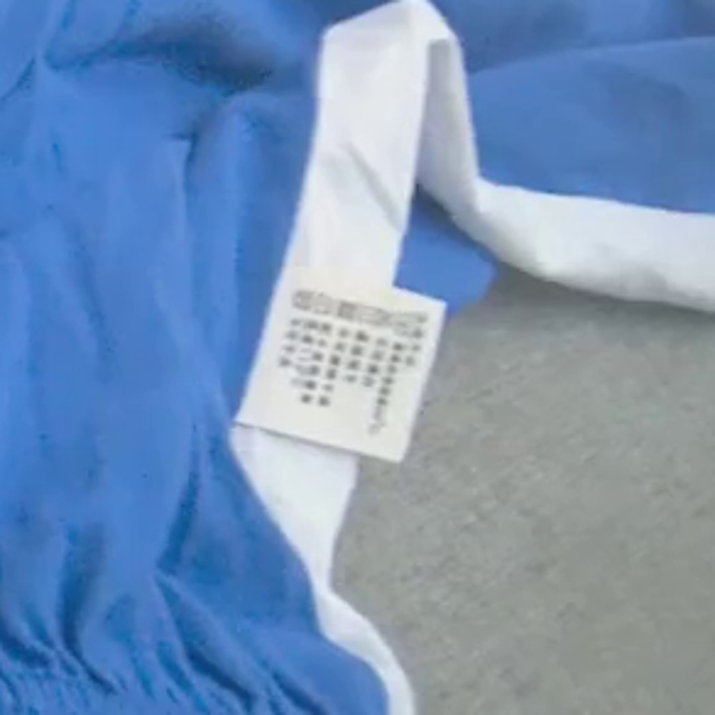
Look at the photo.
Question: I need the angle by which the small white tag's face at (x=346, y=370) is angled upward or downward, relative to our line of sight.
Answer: 5 deg up

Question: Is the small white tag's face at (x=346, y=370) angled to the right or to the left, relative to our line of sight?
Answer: right

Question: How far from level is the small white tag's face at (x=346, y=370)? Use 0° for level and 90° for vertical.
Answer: 24 deg

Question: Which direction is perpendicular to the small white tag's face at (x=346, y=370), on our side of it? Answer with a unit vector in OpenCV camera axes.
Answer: [0.58, -0.09, -0.81]

